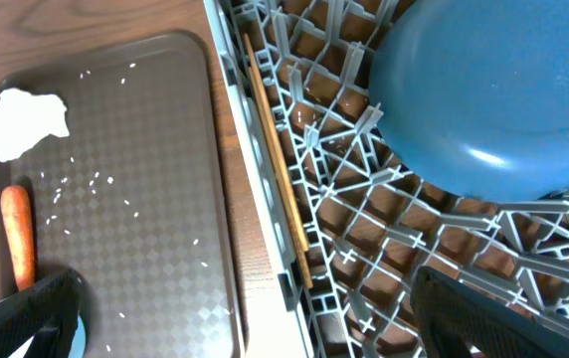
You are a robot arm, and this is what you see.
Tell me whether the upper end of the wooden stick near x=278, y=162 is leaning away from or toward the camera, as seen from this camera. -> Away from the camera.
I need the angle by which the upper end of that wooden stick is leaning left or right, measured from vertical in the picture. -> Left by 15 degrees.
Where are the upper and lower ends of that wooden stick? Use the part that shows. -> x=243, y=34 and x=312, y=287
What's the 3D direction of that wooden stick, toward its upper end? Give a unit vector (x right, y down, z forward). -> [-0.26, -0.96, 0.10]
